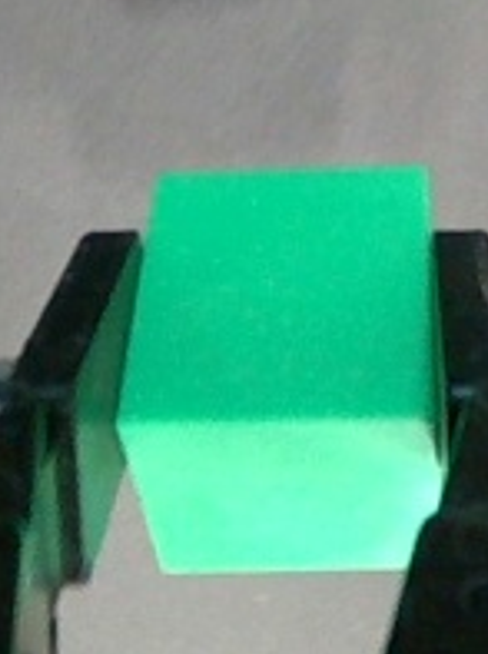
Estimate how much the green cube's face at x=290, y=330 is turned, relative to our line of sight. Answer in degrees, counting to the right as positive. -3
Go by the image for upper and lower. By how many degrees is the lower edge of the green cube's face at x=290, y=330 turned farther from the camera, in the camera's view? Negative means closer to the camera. -34
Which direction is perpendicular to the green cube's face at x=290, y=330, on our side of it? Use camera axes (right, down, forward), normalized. (-0.07, -0.56, -0.83)
